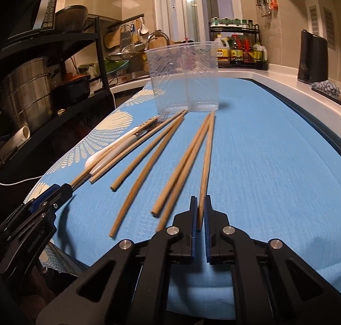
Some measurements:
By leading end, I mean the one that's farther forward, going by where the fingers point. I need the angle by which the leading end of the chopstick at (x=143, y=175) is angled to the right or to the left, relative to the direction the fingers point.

10° right

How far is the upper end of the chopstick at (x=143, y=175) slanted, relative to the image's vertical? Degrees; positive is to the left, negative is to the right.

-31

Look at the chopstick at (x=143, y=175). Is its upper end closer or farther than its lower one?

farther

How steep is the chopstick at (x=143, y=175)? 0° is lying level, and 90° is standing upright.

1°

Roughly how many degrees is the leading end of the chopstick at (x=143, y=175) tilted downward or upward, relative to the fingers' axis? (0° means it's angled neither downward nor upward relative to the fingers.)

24° up

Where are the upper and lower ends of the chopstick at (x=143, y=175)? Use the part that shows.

(x=183, y=115) and (x=110, y=236)

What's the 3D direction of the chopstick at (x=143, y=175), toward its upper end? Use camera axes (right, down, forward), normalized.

[0.30, -0.61, 0.73]

